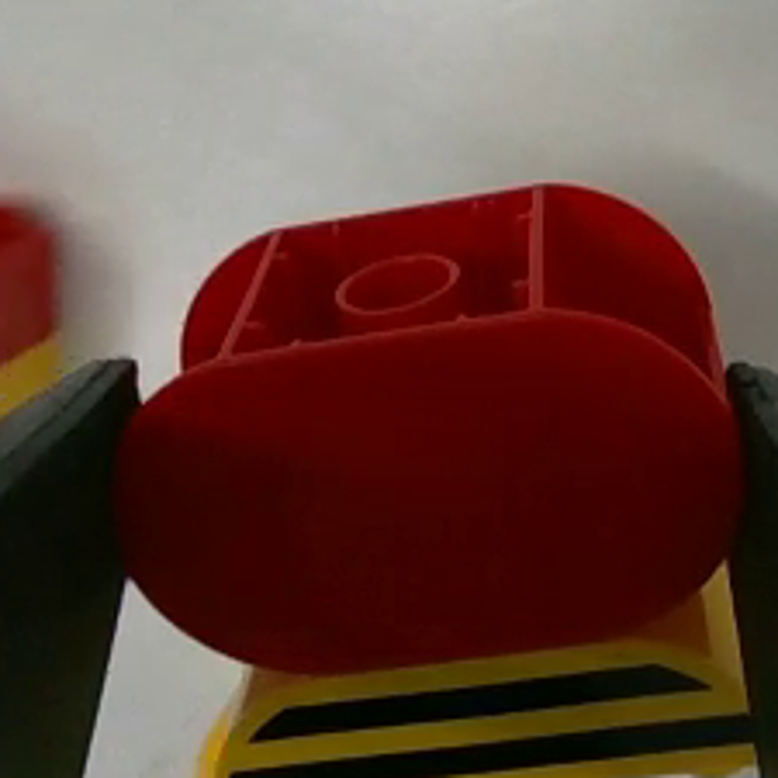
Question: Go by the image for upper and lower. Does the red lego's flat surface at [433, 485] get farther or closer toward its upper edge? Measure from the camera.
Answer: Closer

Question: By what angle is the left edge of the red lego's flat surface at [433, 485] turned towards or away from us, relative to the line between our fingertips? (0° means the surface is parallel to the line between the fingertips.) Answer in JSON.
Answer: {"direction": "away", "degrees": 3}

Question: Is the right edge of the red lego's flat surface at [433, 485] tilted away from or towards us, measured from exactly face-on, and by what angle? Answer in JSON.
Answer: {"direction": "towards", "degrees": 6}

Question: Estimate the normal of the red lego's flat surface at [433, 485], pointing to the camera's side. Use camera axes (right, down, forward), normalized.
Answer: (-0.13, 0.41, -0.90)

